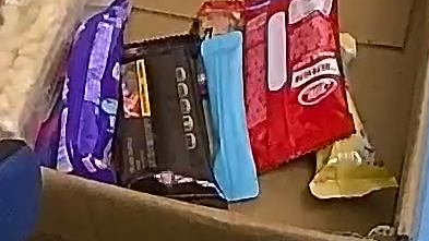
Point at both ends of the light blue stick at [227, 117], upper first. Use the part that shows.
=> [219, 31] and [236, 202]
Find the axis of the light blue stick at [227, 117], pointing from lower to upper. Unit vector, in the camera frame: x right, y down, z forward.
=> (-0.06, -0.77, 0.63)
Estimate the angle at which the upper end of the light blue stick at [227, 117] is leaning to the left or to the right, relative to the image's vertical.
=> 6 degrees left.
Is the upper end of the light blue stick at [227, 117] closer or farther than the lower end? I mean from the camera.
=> Farther.
